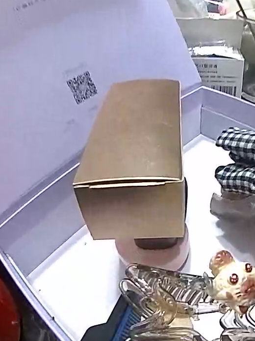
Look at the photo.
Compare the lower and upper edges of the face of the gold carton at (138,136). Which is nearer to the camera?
the lower edge

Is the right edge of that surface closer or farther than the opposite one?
closer

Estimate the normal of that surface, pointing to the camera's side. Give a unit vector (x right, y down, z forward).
[-0.13, -0.77, -0.63]

